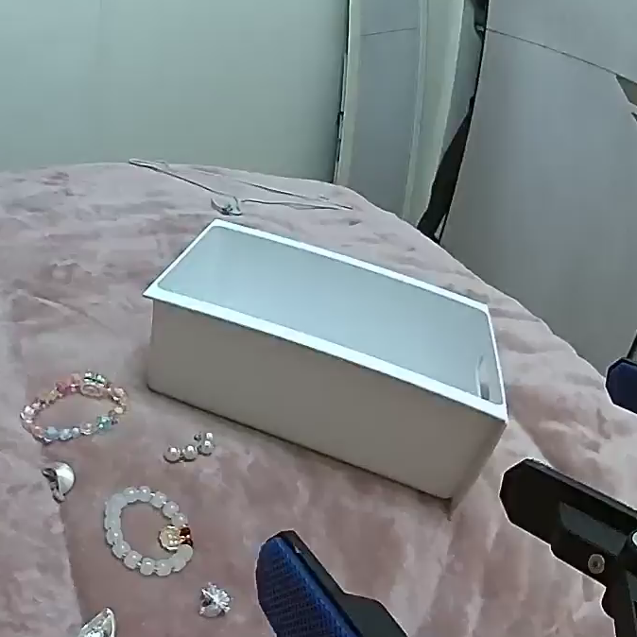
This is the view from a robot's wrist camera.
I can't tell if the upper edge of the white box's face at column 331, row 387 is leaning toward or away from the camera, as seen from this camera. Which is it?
Toward
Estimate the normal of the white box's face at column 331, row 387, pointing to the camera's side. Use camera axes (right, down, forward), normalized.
[-0.20, 0.53, -0.83]
